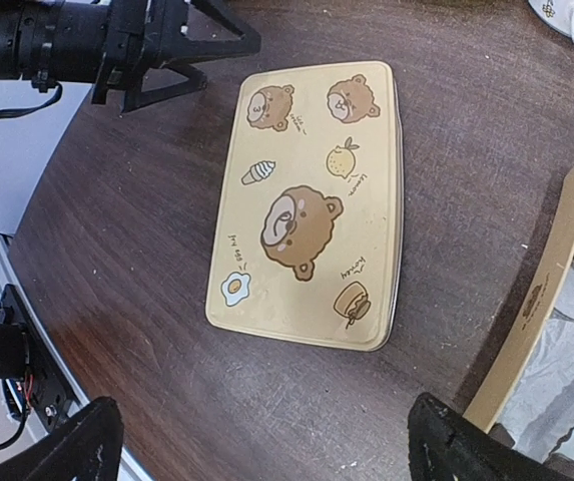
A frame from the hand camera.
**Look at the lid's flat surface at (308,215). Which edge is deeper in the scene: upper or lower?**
upper

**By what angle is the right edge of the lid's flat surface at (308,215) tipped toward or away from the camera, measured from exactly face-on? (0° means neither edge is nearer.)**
toward by 18°

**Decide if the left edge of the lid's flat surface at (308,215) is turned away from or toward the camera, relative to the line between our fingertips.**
away

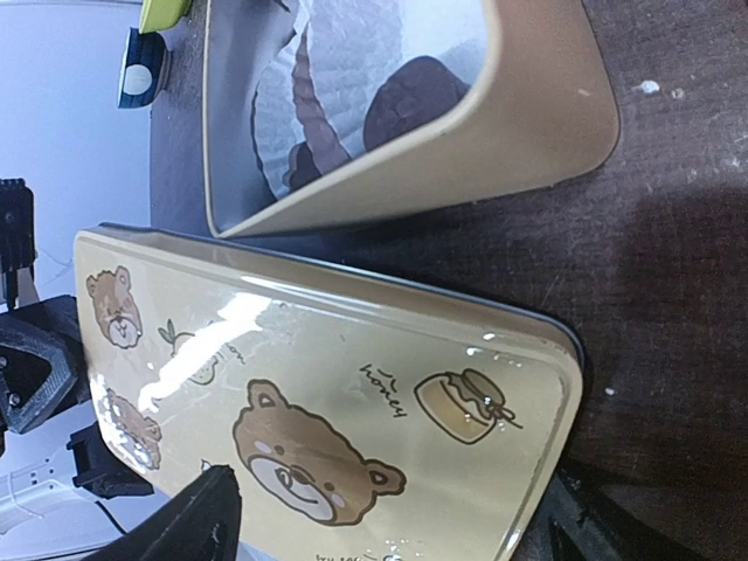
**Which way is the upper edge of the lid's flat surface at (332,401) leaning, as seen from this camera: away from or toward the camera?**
toward

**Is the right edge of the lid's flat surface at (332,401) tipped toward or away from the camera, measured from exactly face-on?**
toward

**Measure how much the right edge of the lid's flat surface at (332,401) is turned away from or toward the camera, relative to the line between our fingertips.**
toward by 21°

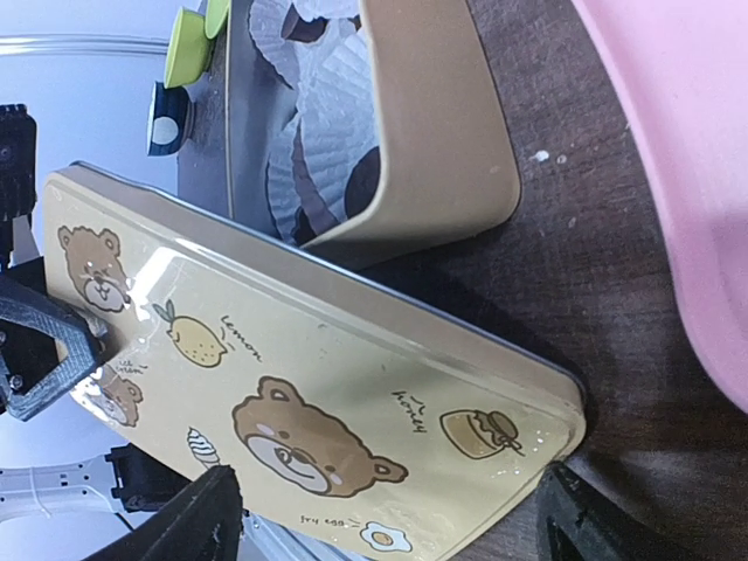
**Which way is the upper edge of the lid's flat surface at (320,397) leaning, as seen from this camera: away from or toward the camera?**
toward

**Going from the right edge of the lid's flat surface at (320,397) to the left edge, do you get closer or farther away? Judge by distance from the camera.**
farther away

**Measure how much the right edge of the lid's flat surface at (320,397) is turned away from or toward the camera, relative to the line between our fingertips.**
toward by 15°

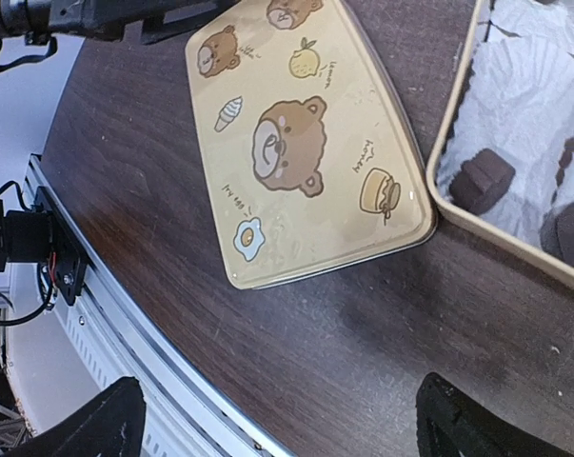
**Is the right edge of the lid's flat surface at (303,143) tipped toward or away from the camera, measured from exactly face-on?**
toward

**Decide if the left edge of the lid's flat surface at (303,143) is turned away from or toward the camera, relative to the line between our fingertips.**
away

